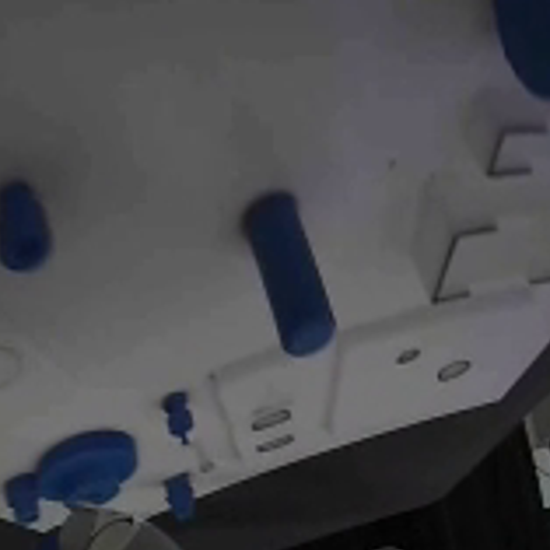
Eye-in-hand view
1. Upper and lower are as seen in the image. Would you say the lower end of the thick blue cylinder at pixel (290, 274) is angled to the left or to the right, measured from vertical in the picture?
Right.
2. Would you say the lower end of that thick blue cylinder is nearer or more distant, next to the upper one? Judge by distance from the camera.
Nearer.
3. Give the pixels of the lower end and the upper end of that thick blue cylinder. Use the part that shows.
(314, 352) and (262, 196)
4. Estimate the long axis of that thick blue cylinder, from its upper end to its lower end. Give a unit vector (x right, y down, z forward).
x=0.30, y=0.80, z=-0.51
